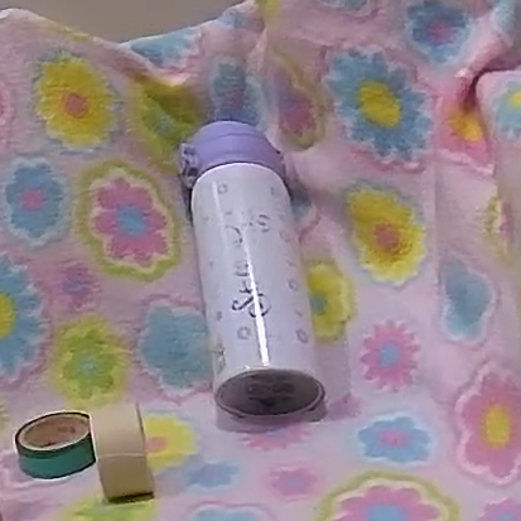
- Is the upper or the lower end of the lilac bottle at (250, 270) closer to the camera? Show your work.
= Ends: upper (218, 122); lower (273, 420)
Axis, lower to upper (right, down, forward): (-0.12, -0.81, 0.57)
Result: Lower
